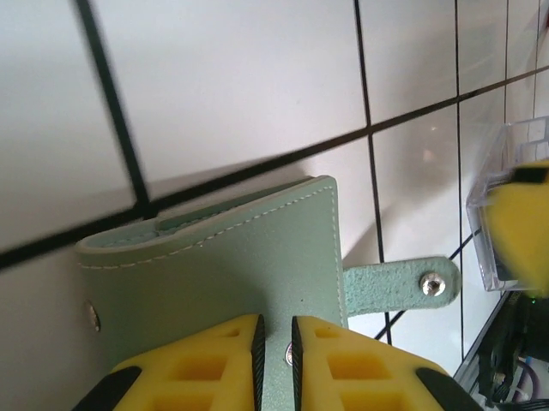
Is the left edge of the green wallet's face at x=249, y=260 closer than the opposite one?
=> Yes
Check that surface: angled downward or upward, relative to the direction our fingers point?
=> Upward
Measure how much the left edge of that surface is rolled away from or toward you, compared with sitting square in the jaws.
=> Toward me by 40 degrees
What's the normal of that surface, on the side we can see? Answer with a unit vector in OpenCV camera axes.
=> x=0.64, y=0.07, z=-0.77
